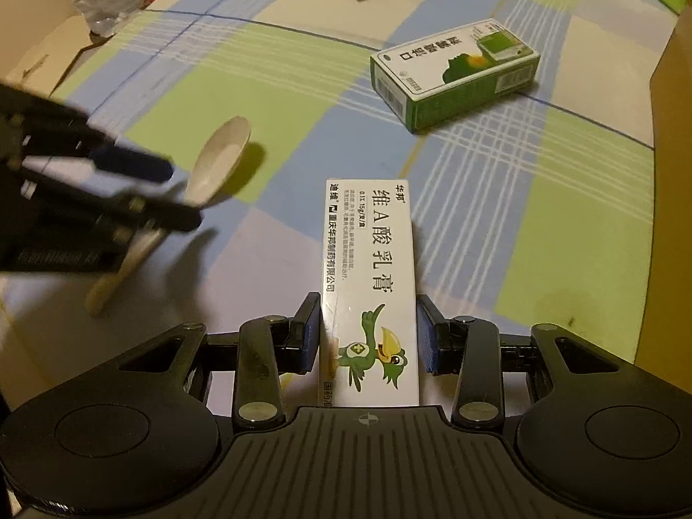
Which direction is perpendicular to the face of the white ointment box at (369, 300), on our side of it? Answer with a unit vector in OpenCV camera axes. (-0.05, -0.41, -0.91)
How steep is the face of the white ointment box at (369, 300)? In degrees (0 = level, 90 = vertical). 3°
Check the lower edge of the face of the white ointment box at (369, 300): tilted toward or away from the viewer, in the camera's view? toward
